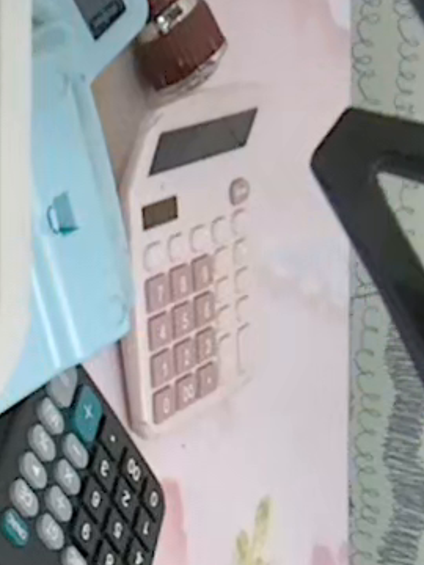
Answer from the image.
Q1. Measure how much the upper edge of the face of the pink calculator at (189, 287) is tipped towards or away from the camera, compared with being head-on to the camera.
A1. towards by 1°

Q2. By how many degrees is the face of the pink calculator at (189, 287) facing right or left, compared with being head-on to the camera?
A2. right by 60°

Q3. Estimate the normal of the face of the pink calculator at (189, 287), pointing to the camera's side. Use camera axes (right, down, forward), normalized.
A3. [0.87, 0.01, -0.48]

